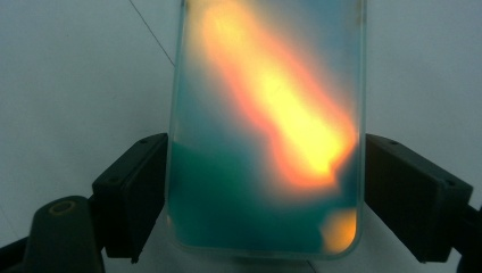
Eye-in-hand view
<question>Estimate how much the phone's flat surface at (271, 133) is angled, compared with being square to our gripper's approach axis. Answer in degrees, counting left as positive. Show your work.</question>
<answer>Normal (right, down, forward): (-0.02, -0.11, -0.99)
Fingers: (-0.01, -0.31, 0.95)
Result: 2</answer>
